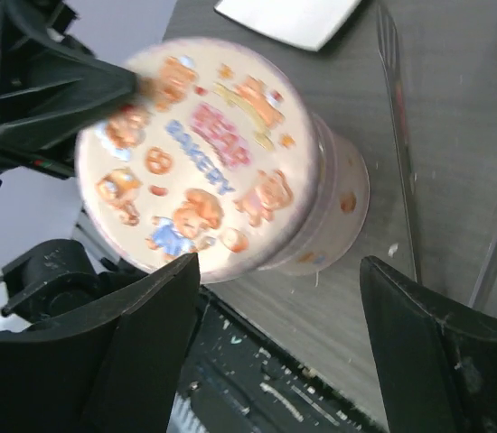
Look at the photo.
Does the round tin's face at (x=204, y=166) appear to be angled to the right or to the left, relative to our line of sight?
to the left
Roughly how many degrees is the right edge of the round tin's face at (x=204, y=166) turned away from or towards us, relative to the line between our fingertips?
3° towards us
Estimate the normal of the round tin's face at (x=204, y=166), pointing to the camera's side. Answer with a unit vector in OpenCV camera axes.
(-0.16, 0.00, -0.99)
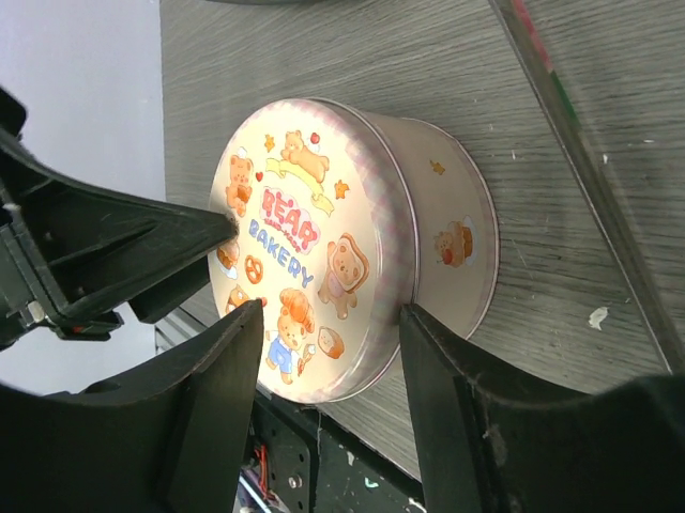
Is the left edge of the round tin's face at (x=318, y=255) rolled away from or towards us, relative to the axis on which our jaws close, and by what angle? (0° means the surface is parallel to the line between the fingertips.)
46° away from us
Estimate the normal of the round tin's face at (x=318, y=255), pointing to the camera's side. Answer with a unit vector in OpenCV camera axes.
(-0.71, 0.06, -0.70)
